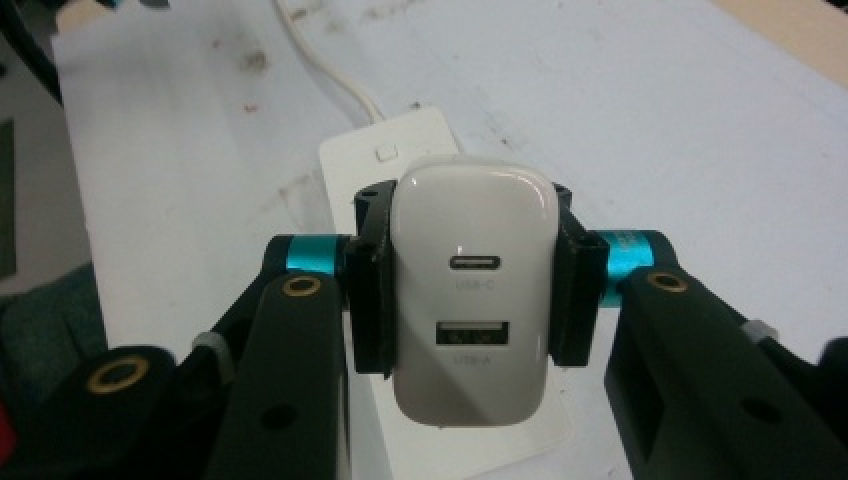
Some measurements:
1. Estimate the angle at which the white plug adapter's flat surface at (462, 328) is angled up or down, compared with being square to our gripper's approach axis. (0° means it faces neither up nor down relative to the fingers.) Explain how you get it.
Normal (right, down, forward): [-0.03, 0.22, -0.97]
Fingers: [-0.01, -0.31, 0.95]
Result: 5° up.
